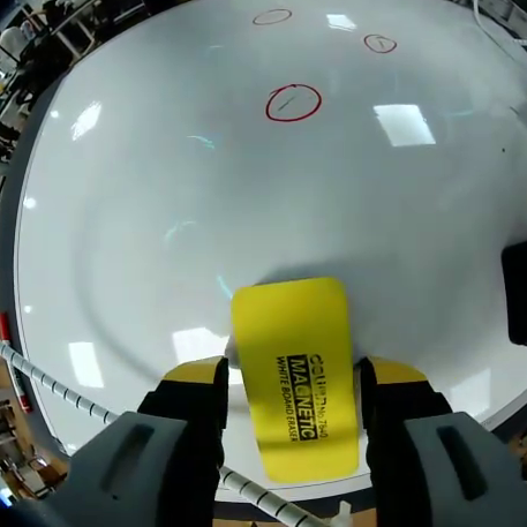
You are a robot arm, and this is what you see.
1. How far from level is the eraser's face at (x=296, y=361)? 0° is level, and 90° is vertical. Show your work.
Normal (right, down, forward): (-0.16, -0.12, -0.98)
Up: (-0.16, -0.10, -0.98)
Result: 1°
